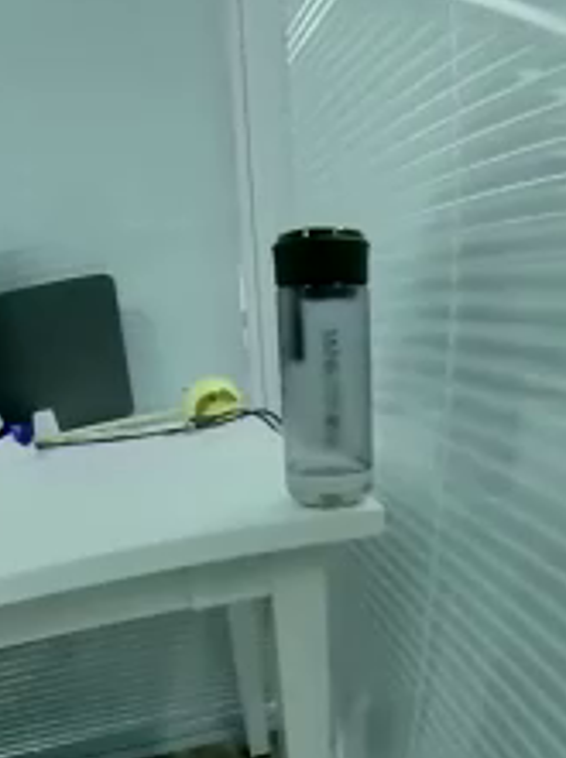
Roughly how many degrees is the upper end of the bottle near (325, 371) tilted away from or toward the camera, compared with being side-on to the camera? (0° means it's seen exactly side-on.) 6° toward
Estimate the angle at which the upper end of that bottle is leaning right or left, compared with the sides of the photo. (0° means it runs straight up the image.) 2° left
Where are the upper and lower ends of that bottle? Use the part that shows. (320, 227) and (329, 506)
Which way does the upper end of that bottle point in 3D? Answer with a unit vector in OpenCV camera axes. x=-0.06, y=-0.99, z=-0.11
